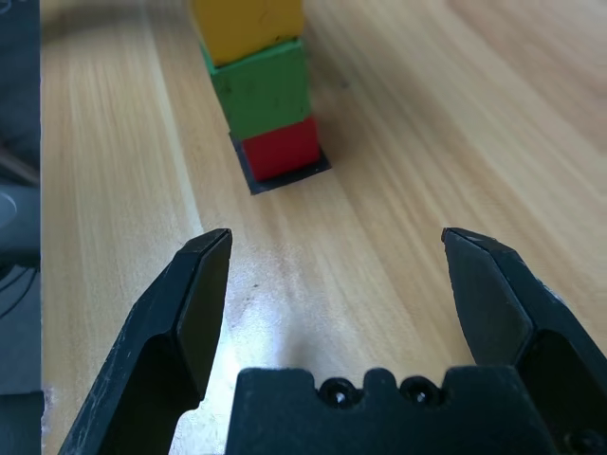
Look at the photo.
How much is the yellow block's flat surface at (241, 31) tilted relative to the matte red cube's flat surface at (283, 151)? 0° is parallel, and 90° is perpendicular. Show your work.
Normal (right, down, forward): x=0.35, y=0.80, z=-0.50
Other normal: x=0.33, y=0.82, z=-0.48
Result: 2°

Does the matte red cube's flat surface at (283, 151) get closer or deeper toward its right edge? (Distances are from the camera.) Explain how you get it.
Normal (right, down, forward): x=0.33, y=0.82, z=-0.48
Result: Deeper

